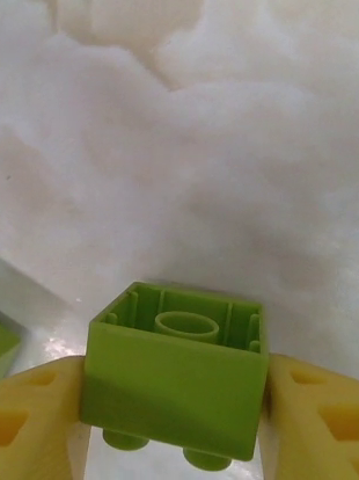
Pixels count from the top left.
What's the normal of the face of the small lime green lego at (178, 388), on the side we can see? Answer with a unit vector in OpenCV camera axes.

[-0.13, 0.14, -0.98]

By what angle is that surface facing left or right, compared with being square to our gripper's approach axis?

9° left.

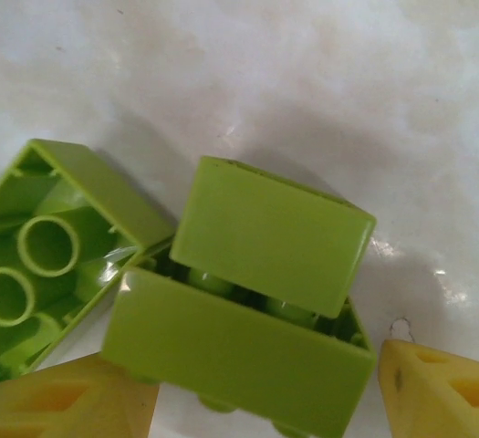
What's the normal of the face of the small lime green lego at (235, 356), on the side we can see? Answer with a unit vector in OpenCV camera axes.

[-0.11, 0.13, -0.99]

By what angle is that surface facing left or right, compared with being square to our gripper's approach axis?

2° left.

